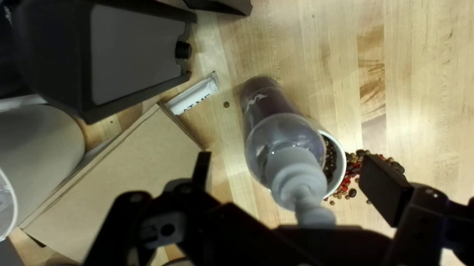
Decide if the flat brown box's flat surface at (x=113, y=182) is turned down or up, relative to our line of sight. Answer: down
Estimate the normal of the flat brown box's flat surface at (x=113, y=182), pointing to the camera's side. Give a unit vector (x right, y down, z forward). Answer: (0.03, 0.39, -0.92)
